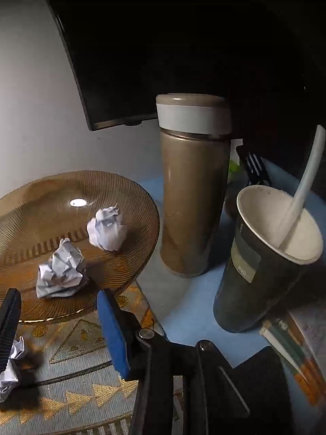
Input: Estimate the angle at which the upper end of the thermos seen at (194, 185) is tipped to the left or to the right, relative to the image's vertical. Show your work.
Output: Ends: upper (193, 93); lower (179, 276)
Result: to the right by 4 degrees
